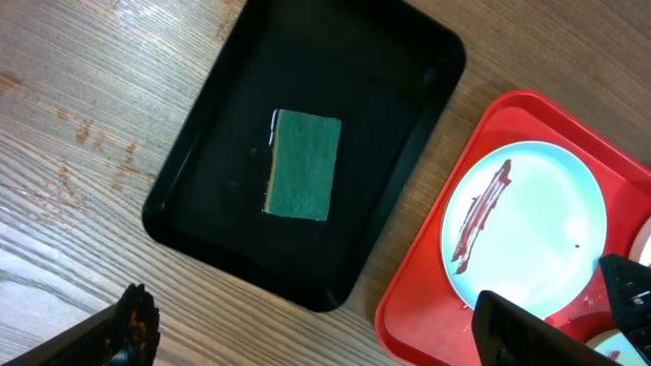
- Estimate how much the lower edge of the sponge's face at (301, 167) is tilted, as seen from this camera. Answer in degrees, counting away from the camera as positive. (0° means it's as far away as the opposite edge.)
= 2
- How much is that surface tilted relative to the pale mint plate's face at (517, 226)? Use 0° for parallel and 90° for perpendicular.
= 0 degrees.
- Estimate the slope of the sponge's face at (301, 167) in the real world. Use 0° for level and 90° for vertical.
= 1 degree.
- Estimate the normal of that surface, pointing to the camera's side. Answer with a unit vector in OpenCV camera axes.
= (0.17, 0.08, -0.98)
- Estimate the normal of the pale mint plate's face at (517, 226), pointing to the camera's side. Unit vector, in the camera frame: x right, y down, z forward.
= (0.17, 0.07, -0.98)
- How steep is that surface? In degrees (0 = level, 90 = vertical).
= 1 degree.
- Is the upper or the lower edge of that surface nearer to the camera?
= Upper.
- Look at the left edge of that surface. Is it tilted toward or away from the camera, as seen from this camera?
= Toward.
